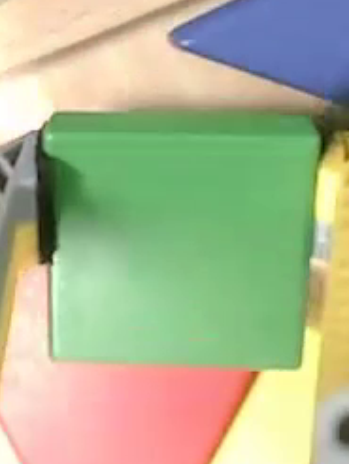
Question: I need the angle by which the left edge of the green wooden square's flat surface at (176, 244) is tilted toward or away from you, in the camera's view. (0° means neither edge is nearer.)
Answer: Away by 3 degrees

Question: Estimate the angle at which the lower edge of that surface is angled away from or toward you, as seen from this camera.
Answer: Away by 28 degrees

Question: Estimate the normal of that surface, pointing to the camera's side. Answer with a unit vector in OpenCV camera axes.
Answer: [-0.05, 0.46, -0.89]

